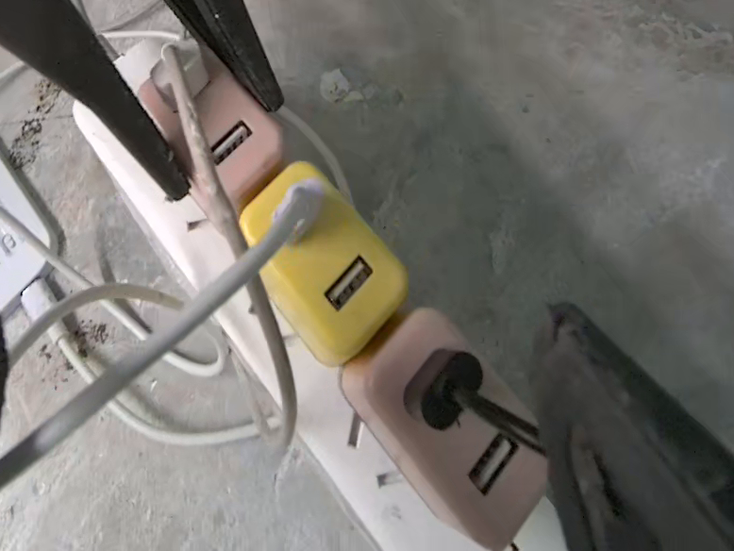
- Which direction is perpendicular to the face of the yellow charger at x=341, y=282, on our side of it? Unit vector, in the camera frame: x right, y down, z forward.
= [0.16, -0.16, -0.97]
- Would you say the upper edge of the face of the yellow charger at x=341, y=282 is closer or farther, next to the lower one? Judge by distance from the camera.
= farther
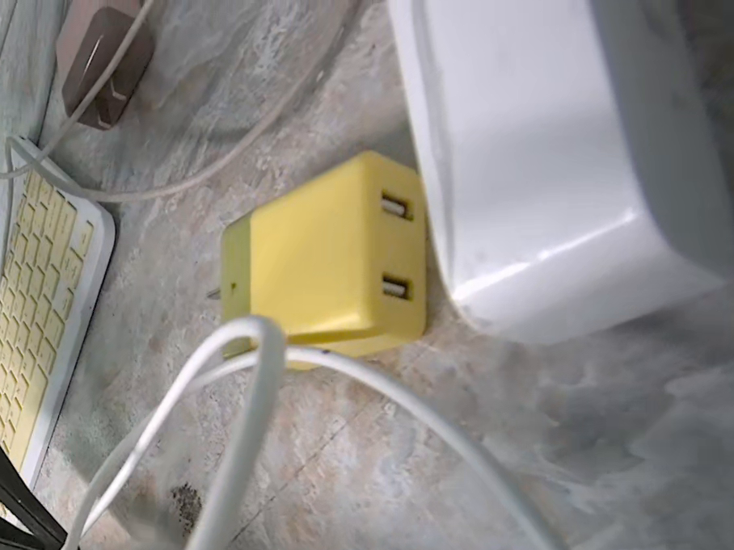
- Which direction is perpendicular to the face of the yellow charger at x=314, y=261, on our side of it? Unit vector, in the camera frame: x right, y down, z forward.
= [-0.46, -0.22, -0.86]
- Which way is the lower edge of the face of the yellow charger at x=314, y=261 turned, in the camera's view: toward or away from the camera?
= toward
